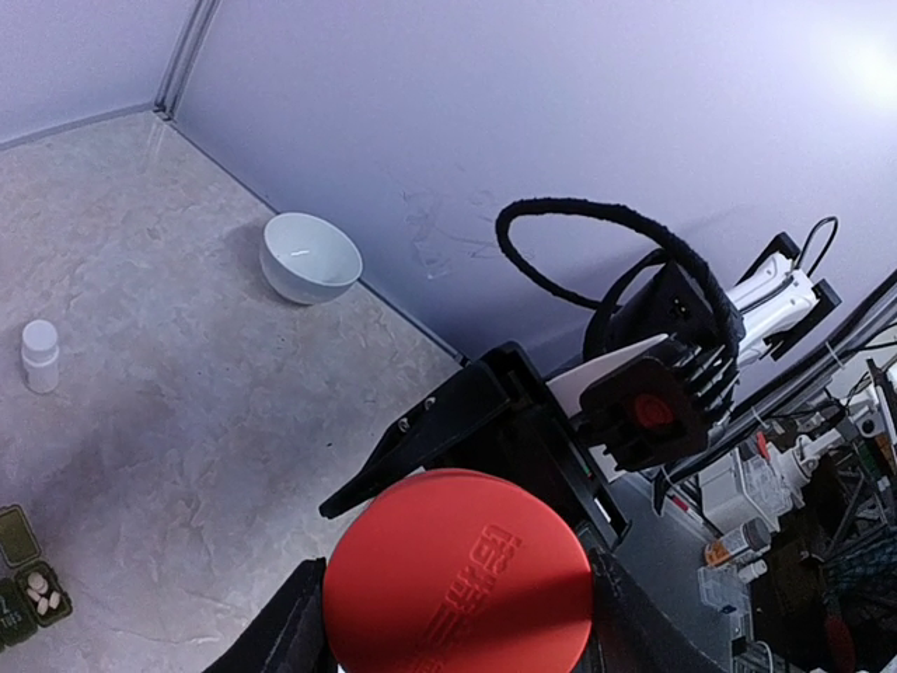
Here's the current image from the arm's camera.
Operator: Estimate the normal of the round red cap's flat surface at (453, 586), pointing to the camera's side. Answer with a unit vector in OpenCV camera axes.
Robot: (0.02, -0.19, -0.98)
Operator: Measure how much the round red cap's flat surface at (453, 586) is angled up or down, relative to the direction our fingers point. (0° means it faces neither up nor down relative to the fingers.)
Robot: 37 deg up
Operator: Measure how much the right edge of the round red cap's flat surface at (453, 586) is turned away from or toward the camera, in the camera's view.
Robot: 2 deg away from the camera
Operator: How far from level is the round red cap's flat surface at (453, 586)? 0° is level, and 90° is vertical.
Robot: 47 deg
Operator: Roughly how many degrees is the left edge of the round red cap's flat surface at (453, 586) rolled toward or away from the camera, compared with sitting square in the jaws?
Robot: 2 deg toward the camera
